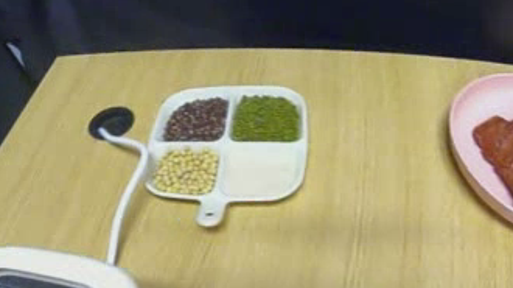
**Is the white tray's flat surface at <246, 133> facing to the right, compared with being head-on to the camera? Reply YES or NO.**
NO

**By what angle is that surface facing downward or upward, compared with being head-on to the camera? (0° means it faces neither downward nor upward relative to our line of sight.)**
upward by 45 deg

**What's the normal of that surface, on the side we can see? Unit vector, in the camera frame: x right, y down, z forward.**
(-0.15, -0.68, -0.72)

